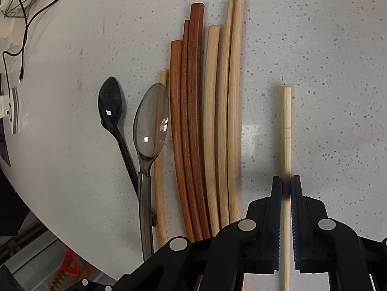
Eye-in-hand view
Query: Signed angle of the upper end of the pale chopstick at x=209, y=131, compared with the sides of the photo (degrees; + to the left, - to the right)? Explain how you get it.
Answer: Ends: upper x=214, y=25; lower x=216, y=236
Result: 1
